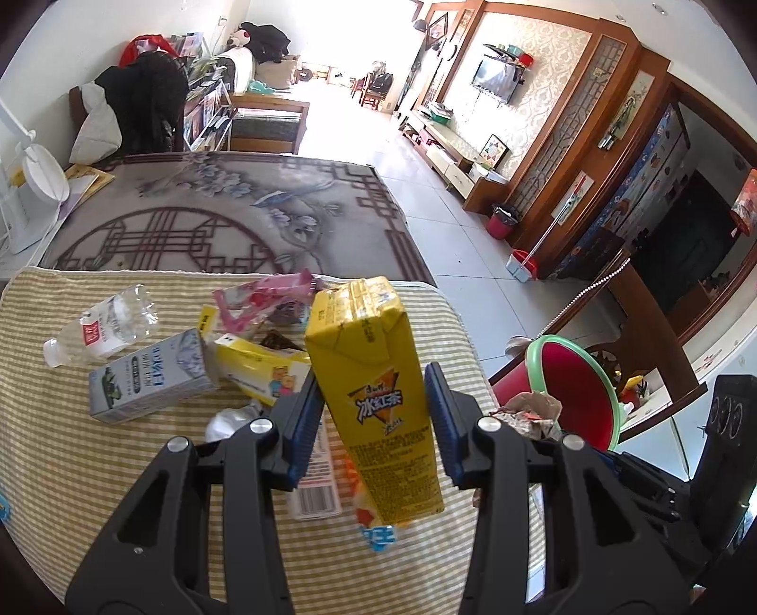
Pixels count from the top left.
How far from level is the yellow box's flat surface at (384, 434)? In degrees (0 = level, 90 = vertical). 57 degrees.
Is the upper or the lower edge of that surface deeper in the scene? Lower.
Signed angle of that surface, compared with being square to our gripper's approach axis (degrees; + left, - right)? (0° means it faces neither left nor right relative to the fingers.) -6
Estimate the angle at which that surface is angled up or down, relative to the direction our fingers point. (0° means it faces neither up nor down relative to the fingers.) 1 degree down.
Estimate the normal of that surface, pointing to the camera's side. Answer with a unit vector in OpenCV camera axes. x=0.12, y=0.31, z=-0.94
